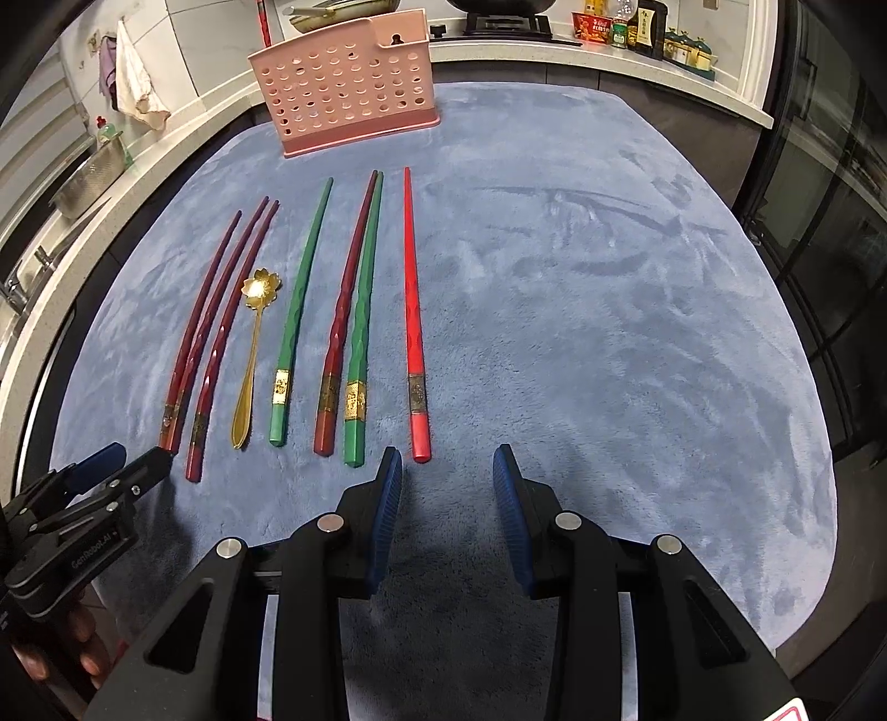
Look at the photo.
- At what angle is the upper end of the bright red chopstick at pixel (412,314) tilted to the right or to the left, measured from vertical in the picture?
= Left by 3°
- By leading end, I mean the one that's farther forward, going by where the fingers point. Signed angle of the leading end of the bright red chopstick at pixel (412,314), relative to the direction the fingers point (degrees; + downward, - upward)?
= -45
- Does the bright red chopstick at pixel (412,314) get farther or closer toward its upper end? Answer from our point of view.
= Farther
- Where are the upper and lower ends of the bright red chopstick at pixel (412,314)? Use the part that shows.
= (407,167) and (422,462)
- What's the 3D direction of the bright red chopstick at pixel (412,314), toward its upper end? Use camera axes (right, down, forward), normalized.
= [-0.09, -0.84, 0.53]
